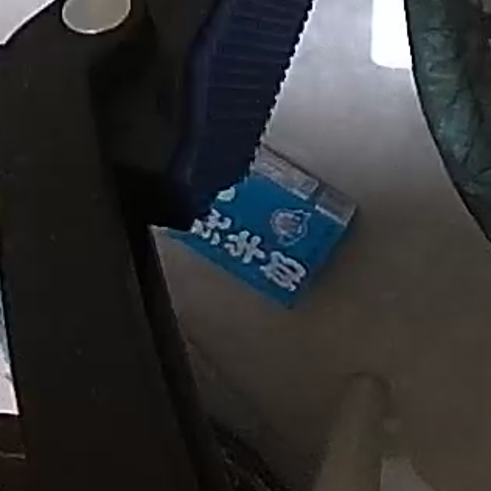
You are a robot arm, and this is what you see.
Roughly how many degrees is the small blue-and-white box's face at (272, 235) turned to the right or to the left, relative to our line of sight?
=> left by 15°
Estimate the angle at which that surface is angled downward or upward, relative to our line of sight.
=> down by 21°
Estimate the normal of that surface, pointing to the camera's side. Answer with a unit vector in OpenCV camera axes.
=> [-0.26, 0.36, -0.89]
